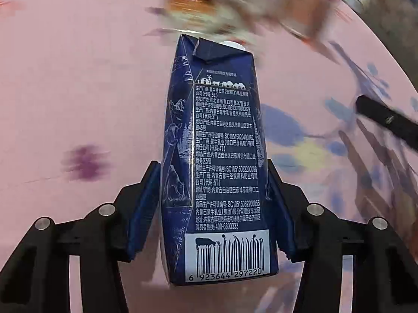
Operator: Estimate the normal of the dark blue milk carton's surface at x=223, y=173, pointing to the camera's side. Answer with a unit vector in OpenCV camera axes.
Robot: x=0.26, y=-0.34, z=-0.90
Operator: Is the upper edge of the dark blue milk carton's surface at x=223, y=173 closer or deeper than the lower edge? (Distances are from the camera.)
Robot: Deeper.
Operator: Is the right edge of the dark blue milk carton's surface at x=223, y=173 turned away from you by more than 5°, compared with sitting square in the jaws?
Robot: Yes.
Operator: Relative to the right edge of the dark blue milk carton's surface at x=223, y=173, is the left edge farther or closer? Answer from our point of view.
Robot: Closer.
